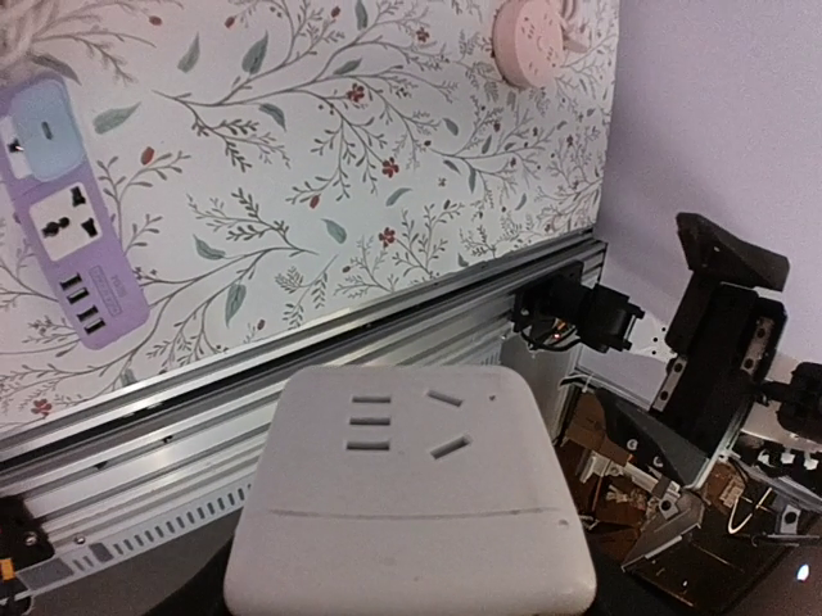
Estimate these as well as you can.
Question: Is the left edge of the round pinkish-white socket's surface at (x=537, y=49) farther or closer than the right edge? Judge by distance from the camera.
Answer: closer

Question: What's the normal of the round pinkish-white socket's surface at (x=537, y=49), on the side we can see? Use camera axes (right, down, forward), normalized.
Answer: x=0.68, y=0.37, z=-0.63

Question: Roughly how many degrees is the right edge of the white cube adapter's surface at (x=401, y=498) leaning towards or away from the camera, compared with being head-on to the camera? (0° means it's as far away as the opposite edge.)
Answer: 4 degrees towards the camera

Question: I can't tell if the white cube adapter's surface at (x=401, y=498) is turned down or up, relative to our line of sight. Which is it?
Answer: up

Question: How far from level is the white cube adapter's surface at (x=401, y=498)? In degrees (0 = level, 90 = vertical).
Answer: 90 degrees

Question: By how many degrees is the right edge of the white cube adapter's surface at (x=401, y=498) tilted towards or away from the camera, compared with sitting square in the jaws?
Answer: 3 degrees towards the camera

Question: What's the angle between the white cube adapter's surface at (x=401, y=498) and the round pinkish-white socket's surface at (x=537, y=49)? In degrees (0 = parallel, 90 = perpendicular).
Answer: 89 degrees

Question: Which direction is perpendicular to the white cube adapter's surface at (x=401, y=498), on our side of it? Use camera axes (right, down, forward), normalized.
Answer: x=-0.05, y=-0.85, z=-0.52

